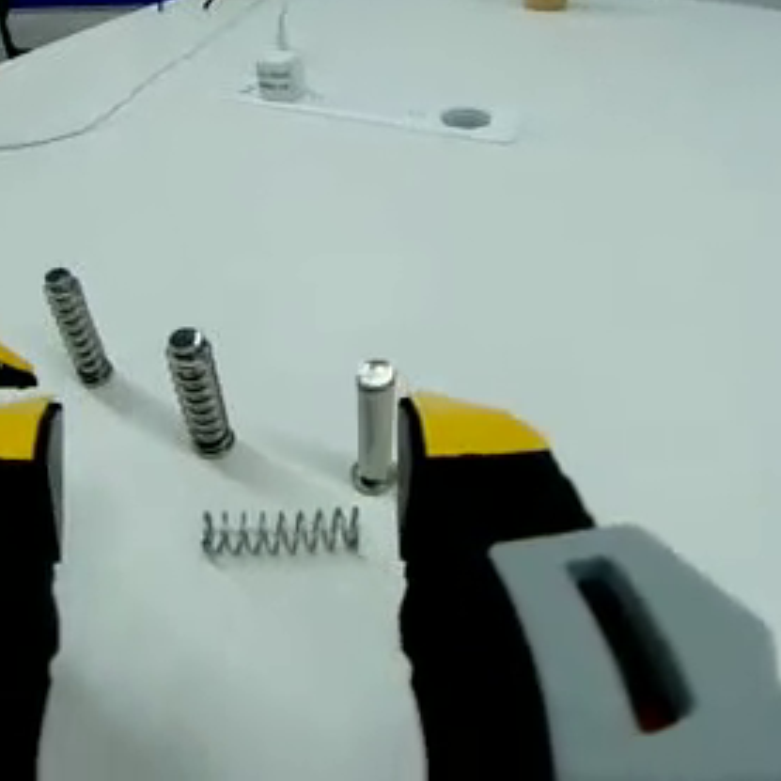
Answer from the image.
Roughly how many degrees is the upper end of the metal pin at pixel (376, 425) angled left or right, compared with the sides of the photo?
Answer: 0 deg
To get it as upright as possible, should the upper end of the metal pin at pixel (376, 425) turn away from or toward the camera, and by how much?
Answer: turn it 1 deg toward the camera
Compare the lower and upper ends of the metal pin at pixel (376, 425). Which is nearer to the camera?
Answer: upper
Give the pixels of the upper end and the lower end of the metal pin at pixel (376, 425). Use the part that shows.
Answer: (374, 359) and (375, 491)
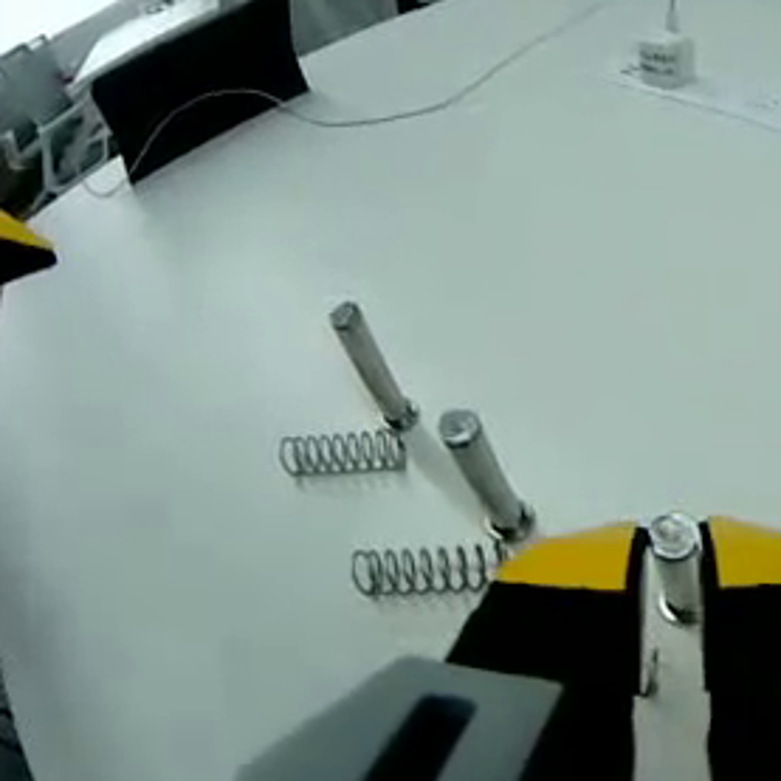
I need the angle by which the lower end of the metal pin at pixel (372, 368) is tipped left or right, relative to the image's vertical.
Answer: 30 deg right
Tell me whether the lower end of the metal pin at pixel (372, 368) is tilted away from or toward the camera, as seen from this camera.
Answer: away
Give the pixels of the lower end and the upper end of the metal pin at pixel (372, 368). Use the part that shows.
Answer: (408, 429) and (338, 305)
